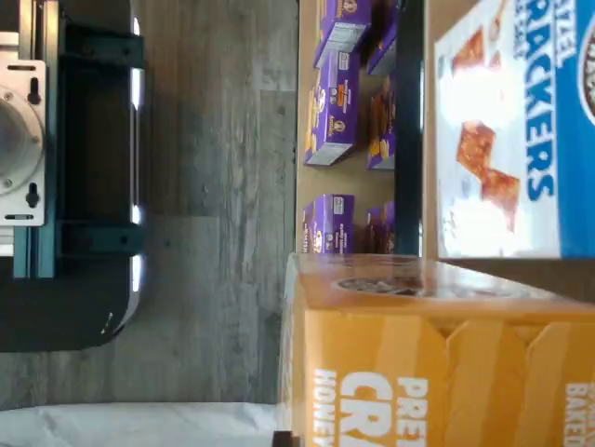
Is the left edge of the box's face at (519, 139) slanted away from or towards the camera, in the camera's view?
away
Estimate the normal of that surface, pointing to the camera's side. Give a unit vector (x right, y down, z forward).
x=-0.99, y=0.00, z=-0.15
